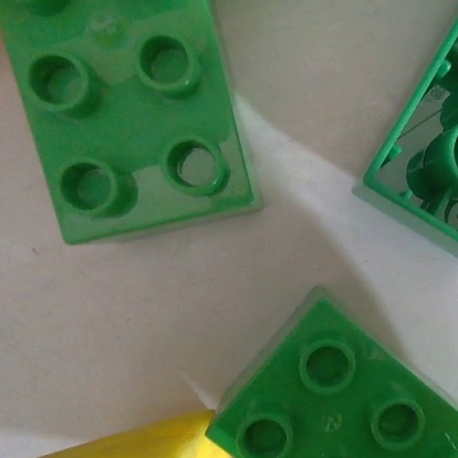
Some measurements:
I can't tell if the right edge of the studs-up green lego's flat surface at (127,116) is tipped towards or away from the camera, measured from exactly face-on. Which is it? towards
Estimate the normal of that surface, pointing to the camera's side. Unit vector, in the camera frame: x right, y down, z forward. x=-0.17, y=0.01, z=-0.99
